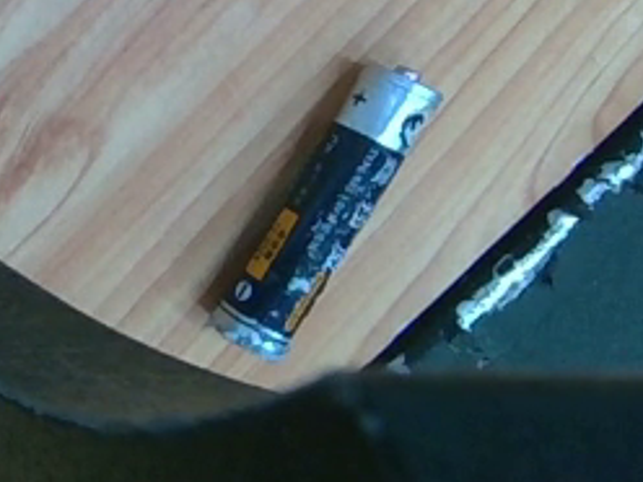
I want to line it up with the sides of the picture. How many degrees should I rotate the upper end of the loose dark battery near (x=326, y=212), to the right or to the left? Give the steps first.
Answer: Ends: upper (x=414, y=71); lower (x=241, y=348)
Result: turn it left by 32°
